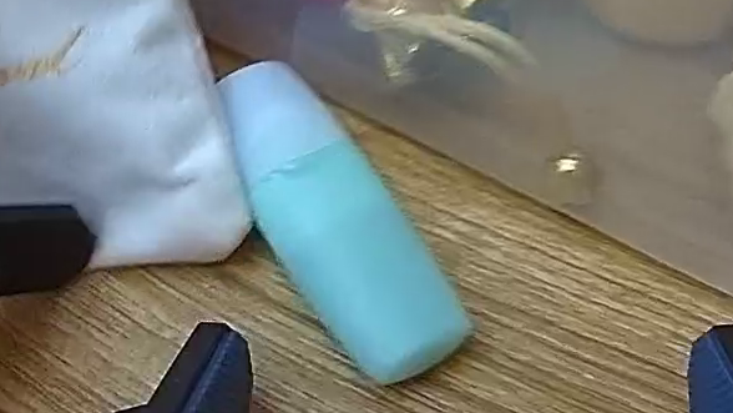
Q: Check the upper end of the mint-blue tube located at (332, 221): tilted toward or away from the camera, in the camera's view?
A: away
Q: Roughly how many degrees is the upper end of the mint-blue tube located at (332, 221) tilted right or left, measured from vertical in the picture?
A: left by 29 deg
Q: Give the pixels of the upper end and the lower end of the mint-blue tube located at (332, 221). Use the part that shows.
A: (249, 65) and (420, 374)
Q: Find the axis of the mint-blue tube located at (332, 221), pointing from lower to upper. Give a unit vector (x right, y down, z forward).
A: (-0.47, -0.81, 0.36)
